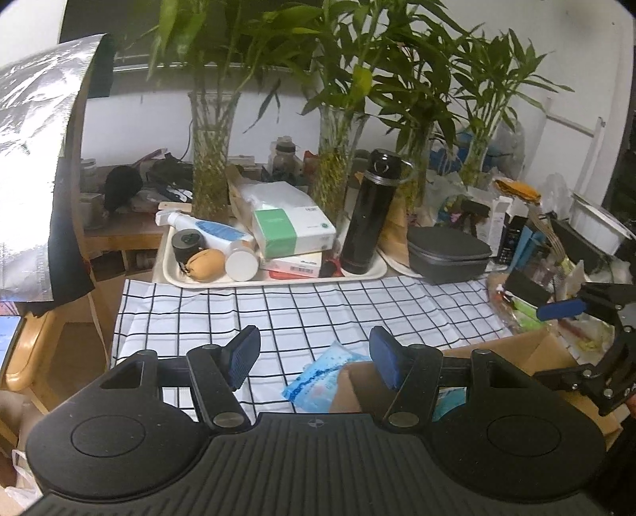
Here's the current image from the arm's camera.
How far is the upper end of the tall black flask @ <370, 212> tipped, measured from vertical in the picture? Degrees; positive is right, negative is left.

20

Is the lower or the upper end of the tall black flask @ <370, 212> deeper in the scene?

The lower end

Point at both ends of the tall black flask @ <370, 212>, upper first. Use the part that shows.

<391, 152> and <348, 272>

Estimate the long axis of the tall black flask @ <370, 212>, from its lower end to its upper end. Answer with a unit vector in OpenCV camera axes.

[0.24, -0.82, -0.53]

